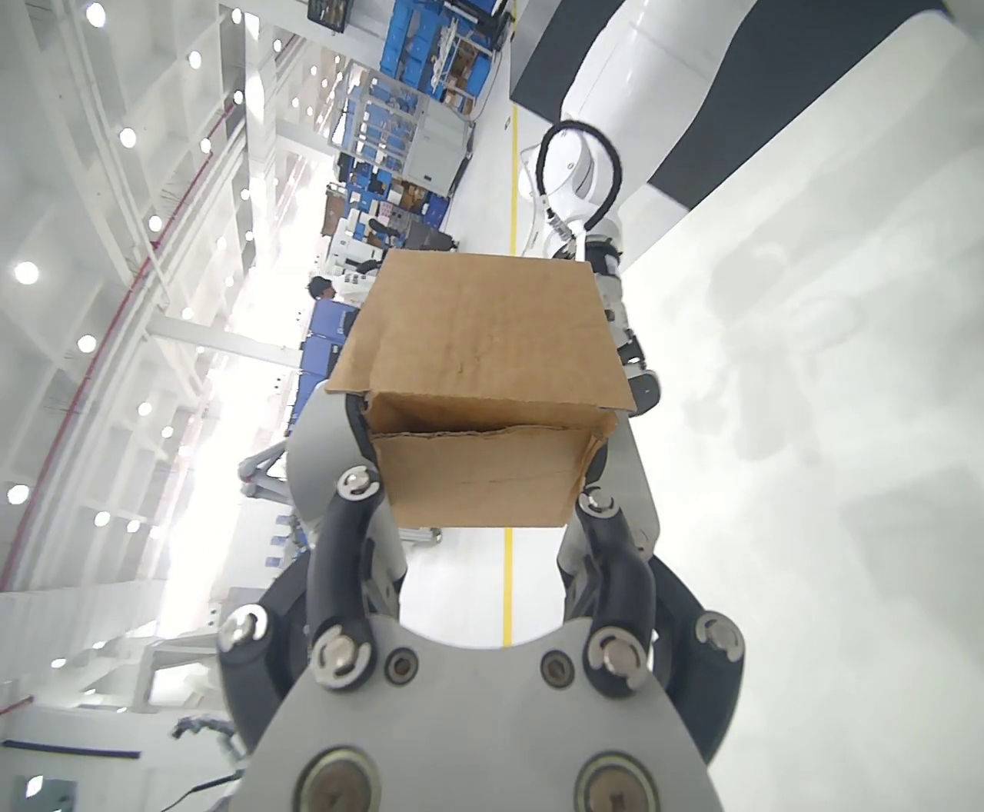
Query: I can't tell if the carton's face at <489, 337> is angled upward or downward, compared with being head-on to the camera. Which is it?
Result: up
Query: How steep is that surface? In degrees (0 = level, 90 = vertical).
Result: 67°
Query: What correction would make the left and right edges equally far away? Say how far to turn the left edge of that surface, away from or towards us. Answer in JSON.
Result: {"turn": "away", "degrees": 4}
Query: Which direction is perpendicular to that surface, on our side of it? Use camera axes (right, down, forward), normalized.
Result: [0.05, -0.66, -0.75]
